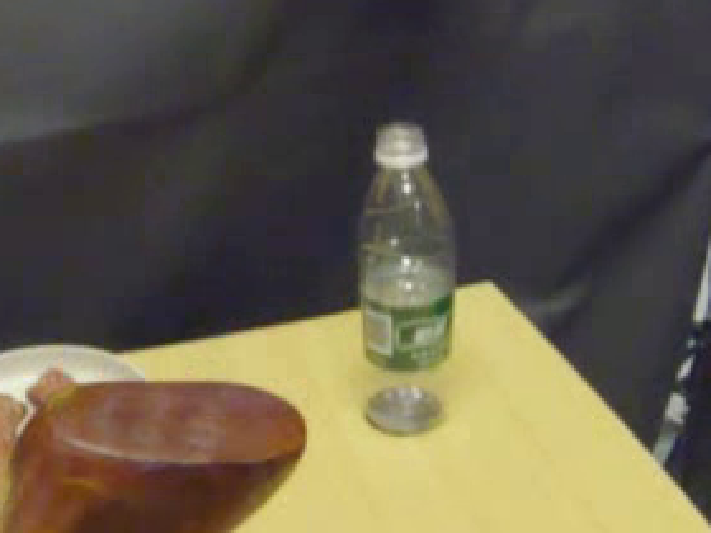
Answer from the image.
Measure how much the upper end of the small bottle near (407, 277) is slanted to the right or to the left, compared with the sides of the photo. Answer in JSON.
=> {"direction": "left", "degrees": 1}
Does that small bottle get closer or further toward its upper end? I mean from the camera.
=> closer
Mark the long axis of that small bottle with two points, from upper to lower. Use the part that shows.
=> (400, 122) and (403, 432)
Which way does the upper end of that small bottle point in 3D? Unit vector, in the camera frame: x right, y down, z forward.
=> [-0.04, -0.95, -0.32]
